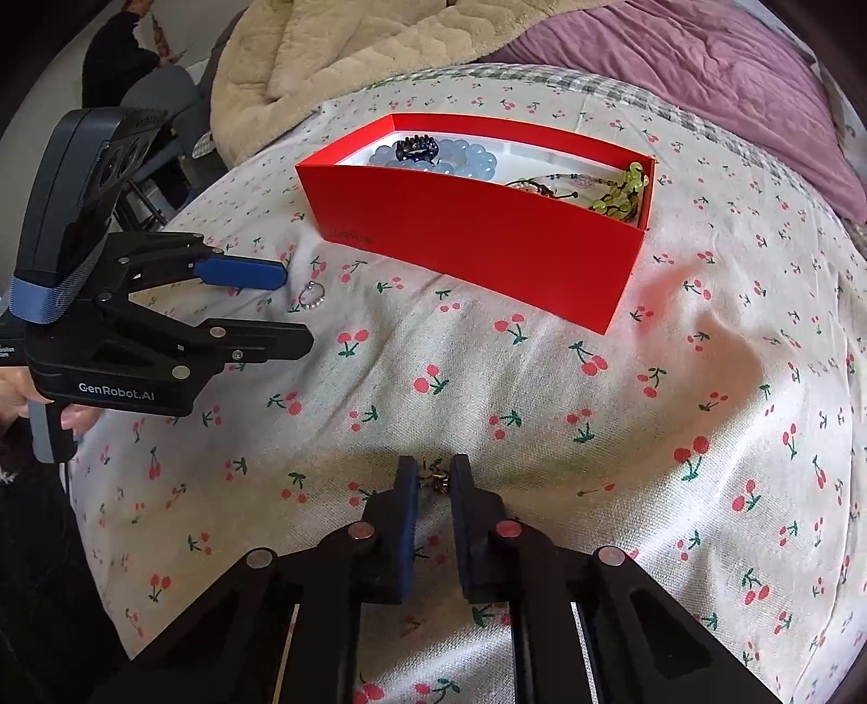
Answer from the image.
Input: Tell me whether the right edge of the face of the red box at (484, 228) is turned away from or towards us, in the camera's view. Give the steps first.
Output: Normal (right, down, forward): (-0.53, 0.72, -0.45)
Result: towards
